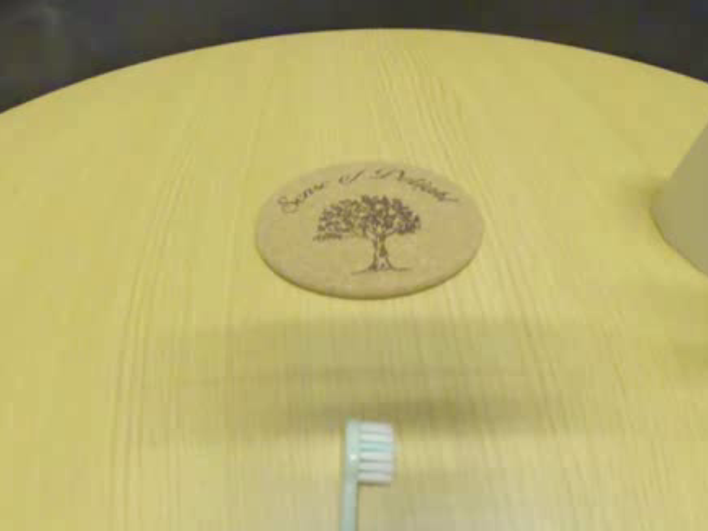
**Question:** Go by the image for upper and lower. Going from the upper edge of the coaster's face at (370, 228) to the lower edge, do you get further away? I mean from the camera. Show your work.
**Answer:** Normal (right, down, forward): [-0.03, -0.64, -0.77]
Result: no

